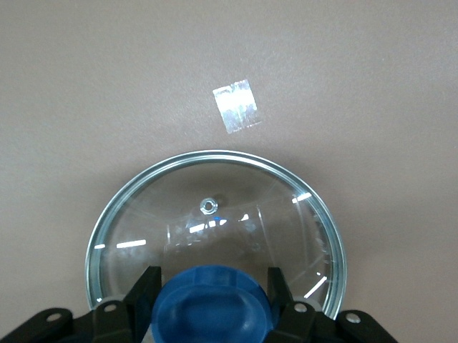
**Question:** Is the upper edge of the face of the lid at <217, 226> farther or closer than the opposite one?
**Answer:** closer

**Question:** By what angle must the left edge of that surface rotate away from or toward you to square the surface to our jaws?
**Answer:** turn it 1 degree away from me

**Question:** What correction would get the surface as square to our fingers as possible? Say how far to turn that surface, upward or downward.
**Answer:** turn it 3 degrees upward

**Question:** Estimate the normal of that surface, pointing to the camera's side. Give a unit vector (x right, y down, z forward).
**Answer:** [0.02, 0.12, -0.99]

